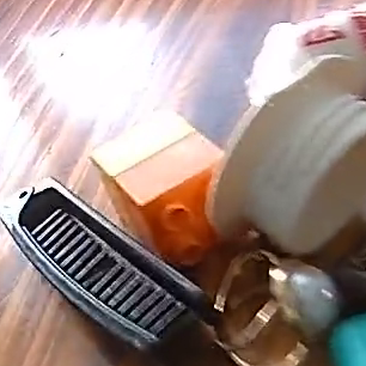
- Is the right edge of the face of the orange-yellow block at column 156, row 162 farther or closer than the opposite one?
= Closer
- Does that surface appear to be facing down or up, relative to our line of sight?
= Up
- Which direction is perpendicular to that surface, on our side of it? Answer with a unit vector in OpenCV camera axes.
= [-0.27, -0.72, -0.64]
